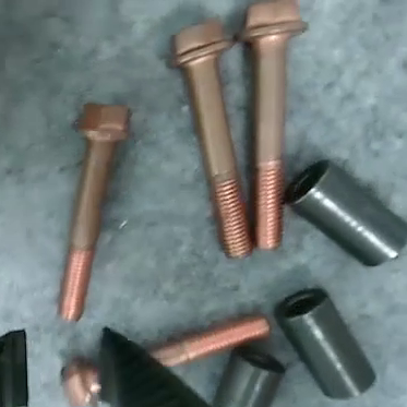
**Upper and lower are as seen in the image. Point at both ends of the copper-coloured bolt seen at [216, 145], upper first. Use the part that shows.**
[191, 26] and [240, 257]

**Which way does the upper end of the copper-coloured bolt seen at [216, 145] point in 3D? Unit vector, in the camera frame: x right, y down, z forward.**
(-0.23, -0.95, -0.22)

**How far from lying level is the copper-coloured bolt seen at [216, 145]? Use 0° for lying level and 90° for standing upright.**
5°

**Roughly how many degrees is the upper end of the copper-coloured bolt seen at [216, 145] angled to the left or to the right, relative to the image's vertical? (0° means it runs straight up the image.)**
to the left by 12°

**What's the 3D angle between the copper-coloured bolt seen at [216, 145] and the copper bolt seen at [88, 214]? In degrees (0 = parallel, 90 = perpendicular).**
26°

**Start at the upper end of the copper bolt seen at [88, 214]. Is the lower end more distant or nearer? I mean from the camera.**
more distant

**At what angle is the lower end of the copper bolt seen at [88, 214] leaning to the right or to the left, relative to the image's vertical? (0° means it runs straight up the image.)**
to the left by 10°

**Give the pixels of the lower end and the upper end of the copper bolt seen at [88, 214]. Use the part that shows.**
[68, 320] and [108, 103]

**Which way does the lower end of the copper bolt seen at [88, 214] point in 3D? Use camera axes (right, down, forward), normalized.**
(-0.22, 0.96, 0.15)

